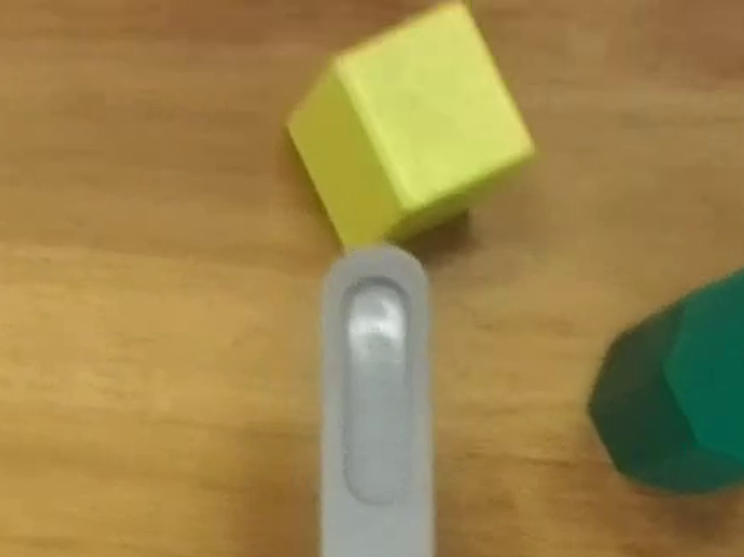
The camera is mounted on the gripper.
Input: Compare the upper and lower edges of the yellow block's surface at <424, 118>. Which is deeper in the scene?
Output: the upper edge
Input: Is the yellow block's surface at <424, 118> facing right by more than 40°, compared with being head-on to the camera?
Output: no
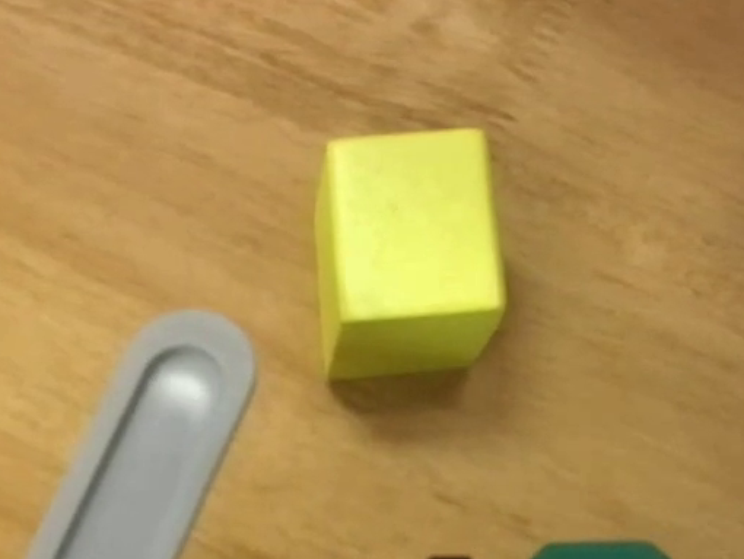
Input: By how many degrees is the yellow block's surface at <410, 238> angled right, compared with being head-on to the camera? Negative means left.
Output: -1
